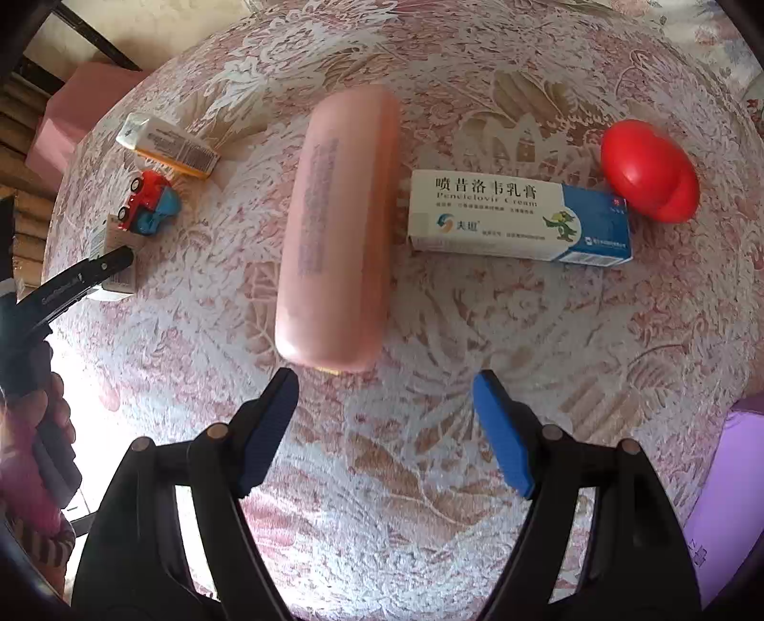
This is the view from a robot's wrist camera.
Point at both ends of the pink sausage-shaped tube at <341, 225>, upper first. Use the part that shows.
<363, 82> and <328, 370>
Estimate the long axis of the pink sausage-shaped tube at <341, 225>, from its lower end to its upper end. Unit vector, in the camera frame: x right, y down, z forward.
(0.08, -1.00, -0.01)
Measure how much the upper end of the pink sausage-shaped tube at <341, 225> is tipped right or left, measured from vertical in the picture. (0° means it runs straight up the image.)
7° right
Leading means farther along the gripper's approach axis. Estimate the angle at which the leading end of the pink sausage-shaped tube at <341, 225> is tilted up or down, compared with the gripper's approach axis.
73° up
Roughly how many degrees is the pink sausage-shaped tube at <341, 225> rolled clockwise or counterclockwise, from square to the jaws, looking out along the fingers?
5° clockwise
